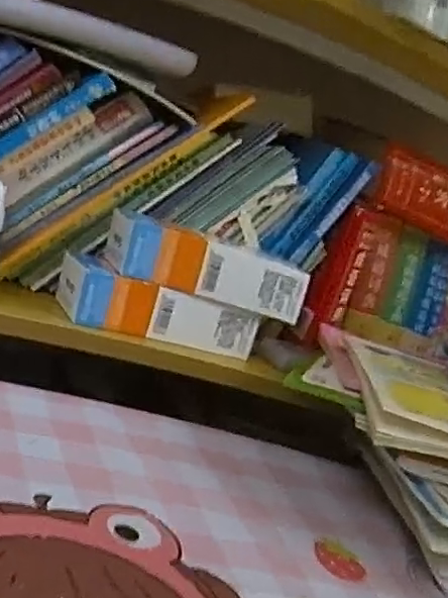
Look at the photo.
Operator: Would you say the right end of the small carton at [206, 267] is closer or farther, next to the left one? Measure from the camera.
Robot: Farther
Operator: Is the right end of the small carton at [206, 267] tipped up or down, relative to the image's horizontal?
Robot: Down
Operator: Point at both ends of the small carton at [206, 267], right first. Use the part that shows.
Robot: [304, 299] and [105, 240]
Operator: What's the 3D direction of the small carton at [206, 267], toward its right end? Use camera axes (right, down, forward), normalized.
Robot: x=0.89, y=0.22, z=0.41
